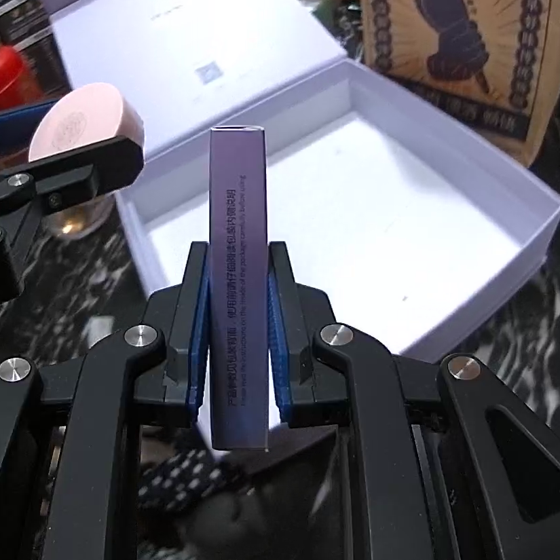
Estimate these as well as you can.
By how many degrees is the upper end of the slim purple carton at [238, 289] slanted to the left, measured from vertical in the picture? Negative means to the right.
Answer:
1
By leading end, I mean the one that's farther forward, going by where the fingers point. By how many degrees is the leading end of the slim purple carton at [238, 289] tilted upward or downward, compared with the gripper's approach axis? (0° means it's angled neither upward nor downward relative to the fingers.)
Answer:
Up by 58 deg.
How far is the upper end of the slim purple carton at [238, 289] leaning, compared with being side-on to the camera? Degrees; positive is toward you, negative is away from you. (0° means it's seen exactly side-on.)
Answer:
3
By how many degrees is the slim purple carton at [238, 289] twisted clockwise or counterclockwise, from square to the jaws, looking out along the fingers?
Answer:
CCW by 1 deg.
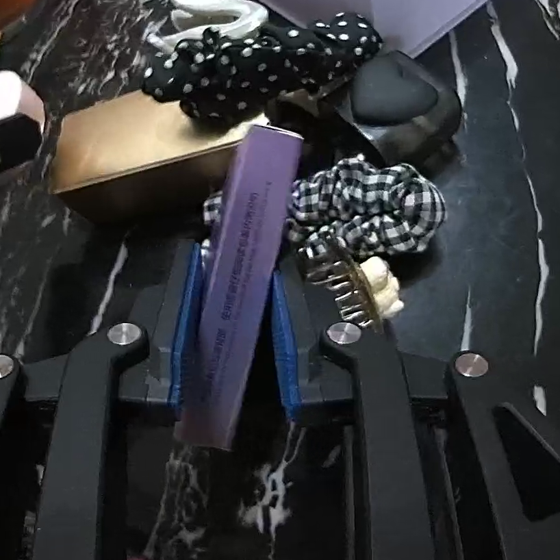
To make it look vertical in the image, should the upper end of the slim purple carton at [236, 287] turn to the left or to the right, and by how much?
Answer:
Turn it left by 11 deg.
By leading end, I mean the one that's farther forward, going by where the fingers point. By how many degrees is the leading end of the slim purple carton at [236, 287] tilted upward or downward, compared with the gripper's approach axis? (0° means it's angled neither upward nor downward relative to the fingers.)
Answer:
Up by 61 deg.
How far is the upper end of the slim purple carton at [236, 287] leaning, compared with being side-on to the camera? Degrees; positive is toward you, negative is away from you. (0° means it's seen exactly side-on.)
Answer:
6
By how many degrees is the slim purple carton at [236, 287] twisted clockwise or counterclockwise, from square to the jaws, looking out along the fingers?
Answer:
CW by 12 deg.
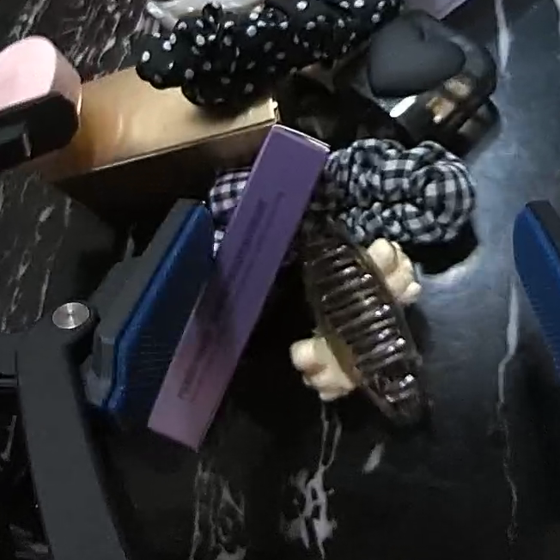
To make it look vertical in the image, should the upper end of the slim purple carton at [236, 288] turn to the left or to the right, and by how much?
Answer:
Turn it left by 22 deg.
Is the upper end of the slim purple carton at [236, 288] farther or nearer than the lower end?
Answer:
Nearer.
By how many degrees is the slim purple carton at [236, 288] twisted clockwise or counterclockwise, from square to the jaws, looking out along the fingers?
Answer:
CW by 24 deg.
